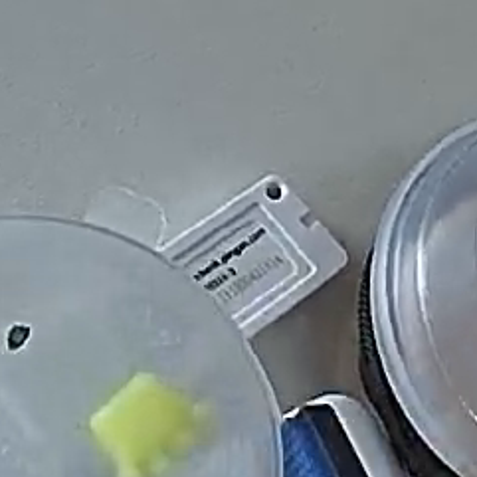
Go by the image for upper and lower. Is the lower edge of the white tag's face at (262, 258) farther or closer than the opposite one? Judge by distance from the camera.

Closer

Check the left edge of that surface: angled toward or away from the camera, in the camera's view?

Toward the camera

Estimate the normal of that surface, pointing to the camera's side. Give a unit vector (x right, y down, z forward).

(0.21, -0.44, -0.88)

